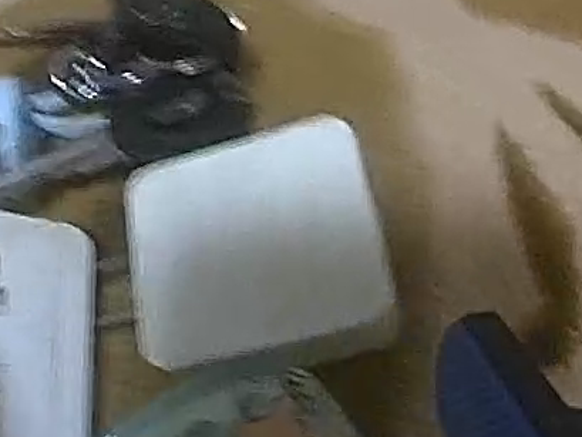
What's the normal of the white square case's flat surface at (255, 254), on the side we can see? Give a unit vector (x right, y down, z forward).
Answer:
x=-0.20, y=-0.34, z=-0.92
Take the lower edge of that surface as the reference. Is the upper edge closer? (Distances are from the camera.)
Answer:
no
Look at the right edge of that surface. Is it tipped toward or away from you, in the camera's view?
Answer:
toward me
